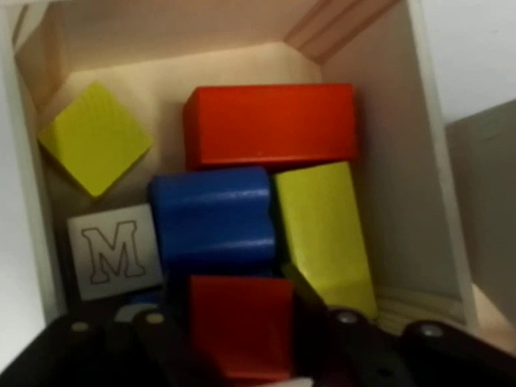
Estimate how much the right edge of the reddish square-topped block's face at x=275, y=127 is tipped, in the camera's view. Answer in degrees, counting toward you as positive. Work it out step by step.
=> Normal (right, down, forward): [0.31, -0.10, -0.94]
Result: -20
